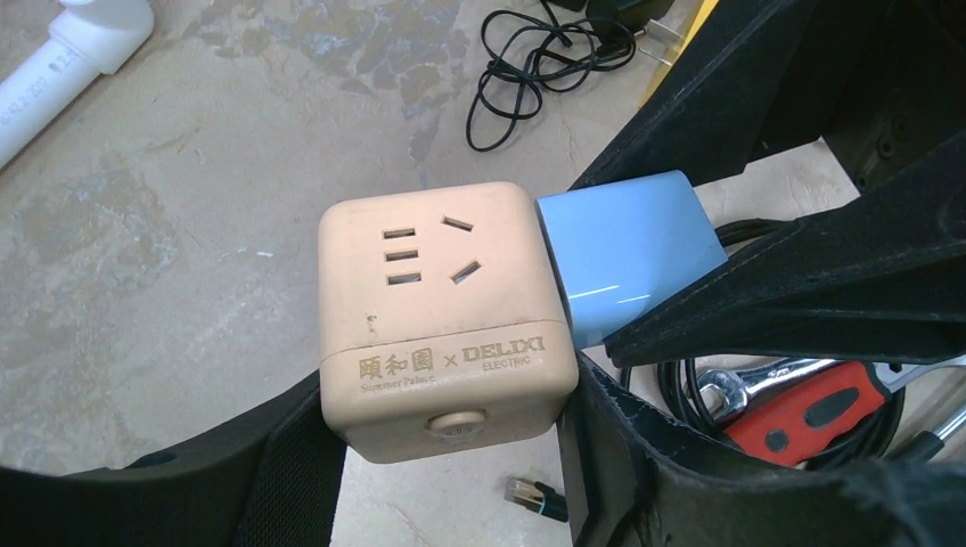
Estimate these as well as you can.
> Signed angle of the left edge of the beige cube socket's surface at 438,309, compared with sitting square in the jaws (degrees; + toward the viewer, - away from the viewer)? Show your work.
Normal (right, down, forward): x=0.01, y=-0.49, z=-0.87
Line between the fingertips: x=1.00, y=0.01, z=0.00
Result: 0
